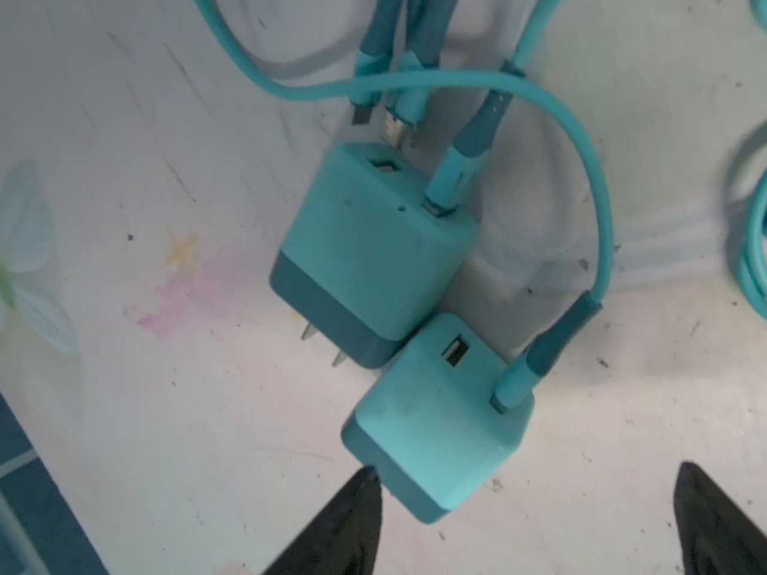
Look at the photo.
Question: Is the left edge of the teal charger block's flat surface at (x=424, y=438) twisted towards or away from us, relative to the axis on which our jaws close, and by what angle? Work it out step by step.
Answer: Normal (right, down, forward): [-0.53, 0.22, -0.82]
Line between the fingertips: [0.95, 0.01, -0.32]
Result: 14 degrees away

